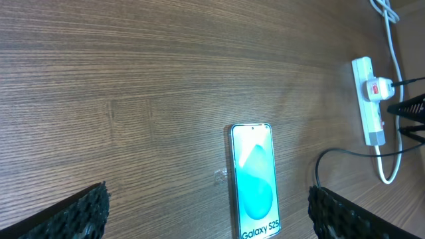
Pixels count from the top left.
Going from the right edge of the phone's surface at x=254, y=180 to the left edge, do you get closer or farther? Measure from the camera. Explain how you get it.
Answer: Normal (right, down, forward): x=0.52, y=-0.14, z=-0.84
Result: closer
